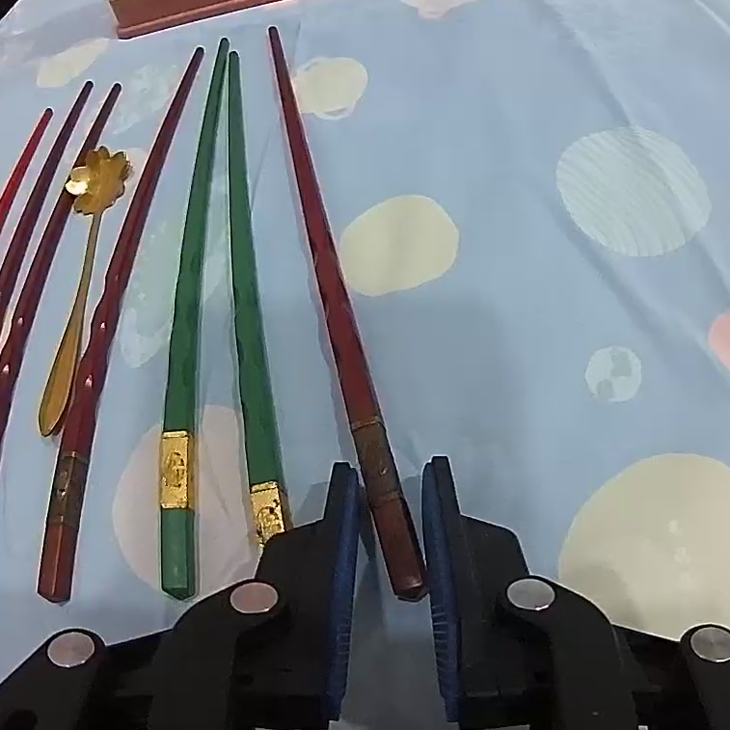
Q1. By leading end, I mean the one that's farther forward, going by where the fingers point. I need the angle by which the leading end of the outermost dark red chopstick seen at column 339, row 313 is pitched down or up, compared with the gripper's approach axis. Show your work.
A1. Ends: upper column 271, row 26; lower column 414, row 599
Axis, lower to upper (right, down, forward): (-0.22, -0.82, 0.53)
Fingers: (0.04, -0.30, 0.95)
Result: 40 deg up

